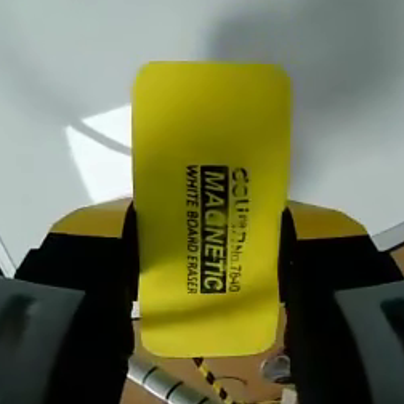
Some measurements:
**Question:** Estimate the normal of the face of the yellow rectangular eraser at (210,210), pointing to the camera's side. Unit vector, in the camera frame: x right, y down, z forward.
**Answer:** x=0.03, y=0.25, z=-0.97

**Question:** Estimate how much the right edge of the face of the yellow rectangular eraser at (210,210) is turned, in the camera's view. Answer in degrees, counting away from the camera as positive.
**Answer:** 4

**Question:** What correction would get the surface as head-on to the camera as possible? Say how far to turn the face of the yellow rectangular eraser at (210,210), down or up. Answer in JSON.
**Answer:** {"turn": "up", "degrees": 16}

